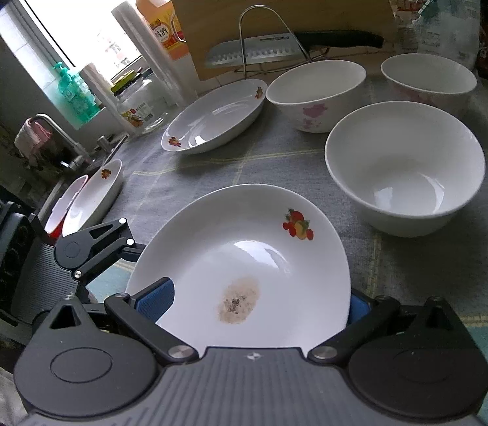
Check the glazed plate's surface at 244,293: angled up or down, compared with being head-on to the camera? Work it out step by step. Normal (right, down, forward): x=-0.47, y=-0.55, z=-0.69
Result: Up
